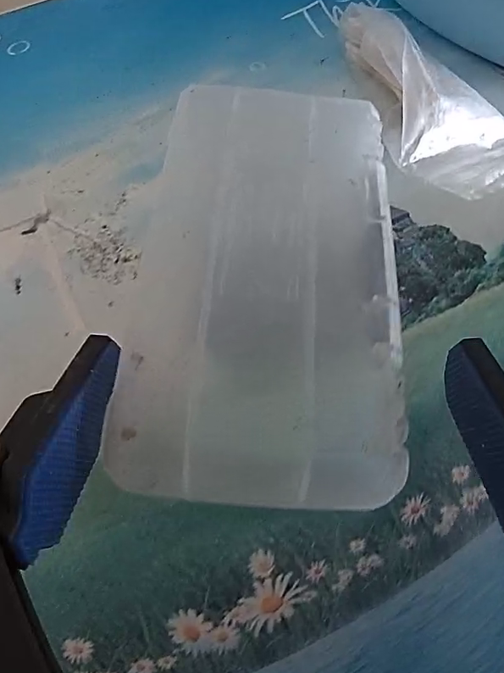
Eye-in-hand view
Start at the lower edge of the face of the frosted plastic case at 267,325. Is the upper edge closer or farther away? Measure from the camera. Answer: Farther away.
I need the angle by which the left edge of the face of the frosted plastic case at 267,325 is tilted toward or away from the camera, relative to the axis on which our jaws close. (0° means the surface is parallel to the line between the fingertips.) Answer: Toward the camera by 4°.
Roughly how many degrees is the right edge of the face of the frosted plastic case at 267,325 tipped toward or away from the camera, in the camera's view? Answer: Away from the camera by 3°.
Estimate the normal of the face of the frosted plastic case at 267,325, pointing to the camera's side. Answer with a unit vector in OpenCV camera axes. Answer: [0.03, -0.38, -0.92]
